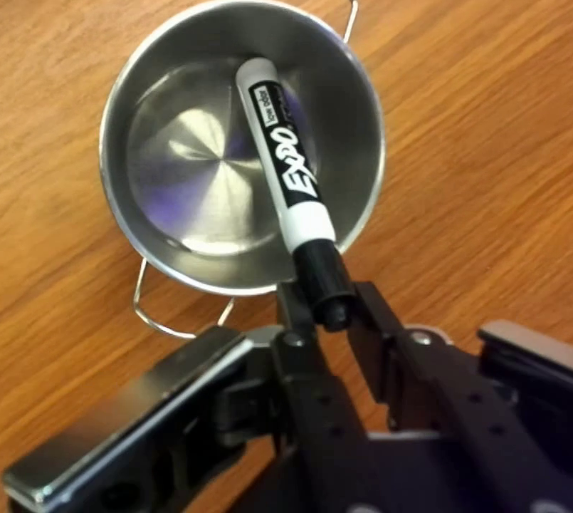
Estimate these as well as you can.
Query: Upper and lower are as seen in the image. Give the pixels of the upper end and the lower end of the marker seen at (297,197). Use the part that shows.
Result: (253,58) and (339,330)
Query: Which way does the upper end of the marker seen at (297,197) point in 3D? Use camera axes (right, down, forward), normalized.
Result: (-0.26, -0.88, 0.40)
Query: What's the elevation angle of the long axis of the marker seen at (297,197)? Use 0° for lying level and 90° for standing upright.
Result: 35 deg
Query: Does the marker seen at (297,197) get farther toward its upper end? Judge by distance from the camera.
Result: yes
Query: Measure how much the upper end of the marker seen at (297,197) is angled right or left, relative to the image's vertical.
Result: 18 deg left
